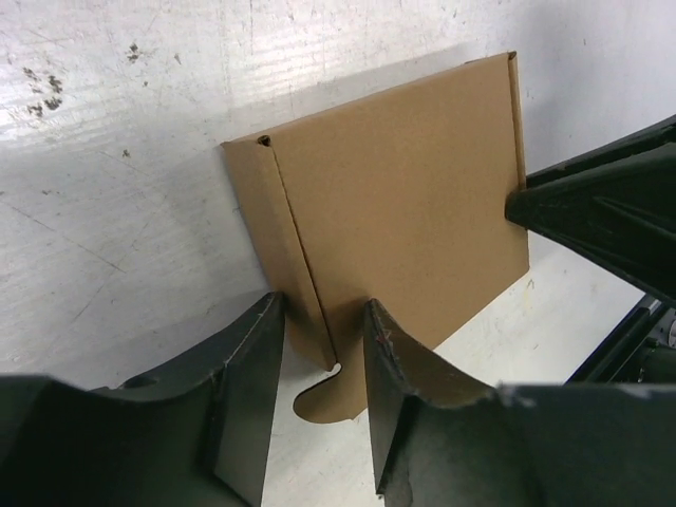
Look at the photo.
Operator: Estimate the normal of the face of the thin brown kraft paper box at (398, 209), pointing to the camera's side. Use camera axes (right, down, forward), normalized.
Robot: [0.60, 0.16, -0.78]
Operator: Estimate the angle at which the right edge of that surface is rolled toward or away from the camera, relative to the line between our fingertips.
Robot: 37 deg away
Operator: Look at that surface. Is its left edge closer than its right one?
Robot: Yep
